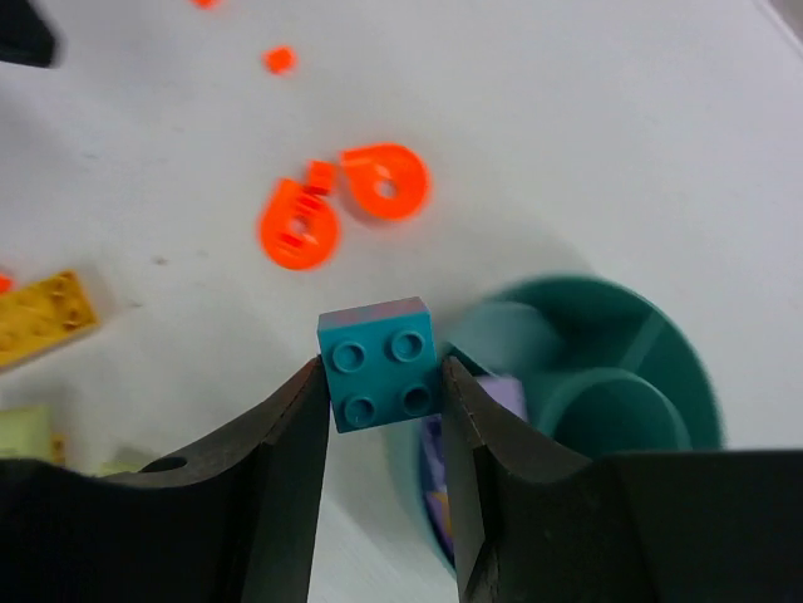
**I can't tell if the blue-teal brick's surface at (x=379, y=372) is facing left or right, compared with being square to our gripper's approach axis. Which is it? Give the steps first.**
Normal (right, down, forward): x=0.12, y=0.20, z=-0.97
Fingers: x=0.00, y=-0.76, z=0.65
Result: Right

